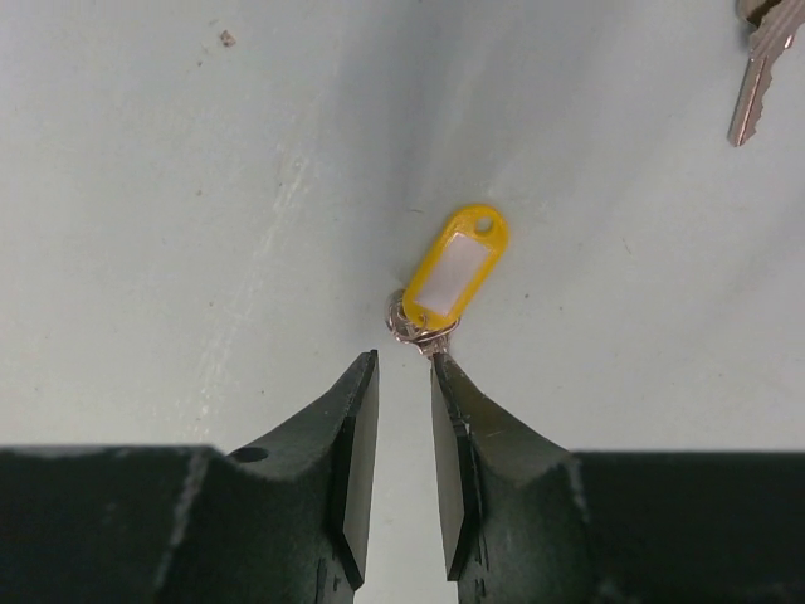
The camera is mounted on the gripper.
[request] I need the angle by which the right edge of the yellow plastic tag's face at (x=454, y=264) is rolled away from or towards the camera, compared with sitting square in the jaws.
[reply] Away by 2°
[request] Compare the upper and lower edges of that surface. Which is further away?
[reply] Lower
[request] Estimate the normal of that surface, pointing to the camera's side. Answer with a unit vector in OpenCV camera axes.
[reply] [0.02, 0.44, -0.90]
